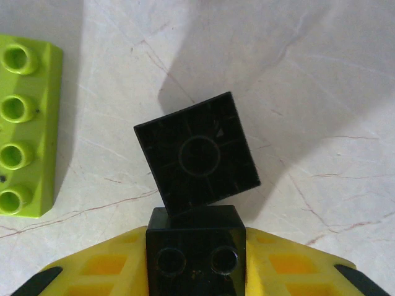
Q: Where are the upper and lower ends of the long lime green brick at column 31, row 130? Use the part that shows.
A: column 34, row 39 and column 28, row 218
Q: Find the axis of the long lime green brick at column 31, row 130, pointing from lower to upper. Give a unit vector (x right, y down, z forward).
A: x=0.12, y=-0.99, z=-0.12
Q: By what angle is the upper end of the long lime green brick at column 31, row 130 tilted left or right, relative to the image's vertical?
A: right by 2 deg
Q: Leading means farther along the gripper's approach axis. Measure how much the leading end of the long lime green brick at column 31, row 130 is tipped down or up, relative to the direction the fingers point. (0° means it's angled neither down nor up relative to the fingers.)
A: up by 71 deg
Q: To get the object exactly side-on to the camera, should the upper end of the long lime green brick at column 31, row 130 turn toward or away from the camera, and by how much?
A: turn it away from the camera by 7 deg
